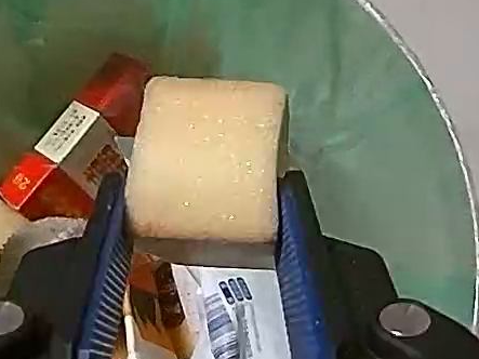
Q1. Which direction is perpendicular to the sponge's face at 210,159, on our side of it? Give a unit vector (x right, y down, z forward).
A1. [0.06, -0.45, -0.89]

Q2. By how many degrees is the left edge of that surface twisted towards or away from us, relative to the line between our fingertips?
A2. 0°

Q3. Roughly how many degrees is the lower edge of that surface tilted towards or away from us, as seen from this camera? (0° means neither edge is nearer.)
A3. 28° towards

